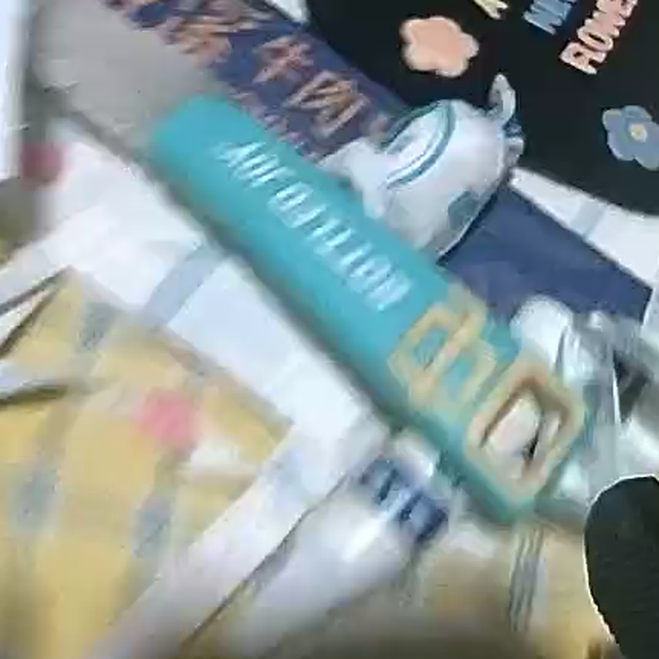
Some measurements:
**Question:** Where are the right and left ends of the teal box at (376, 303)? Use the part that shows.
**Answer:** (580, 501) and (168, 106)

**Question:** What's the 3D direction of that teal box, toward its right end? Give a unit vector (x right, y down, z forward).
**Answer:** x=0.68, y=0.68, z=-0.28

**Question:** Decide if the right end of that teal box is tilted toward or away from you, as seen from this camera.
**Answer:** toward me

